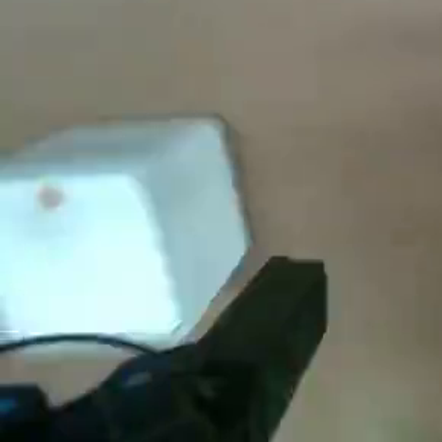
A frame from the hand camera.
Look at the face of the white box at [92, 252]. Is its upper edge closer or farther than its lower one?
Closer
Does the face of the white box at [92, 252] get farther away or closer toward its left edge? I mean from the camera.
Farther away
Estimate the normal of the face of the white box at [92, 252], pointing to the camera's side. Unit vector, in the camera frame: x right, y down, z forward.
[-0.41, 0.47, -0.78]
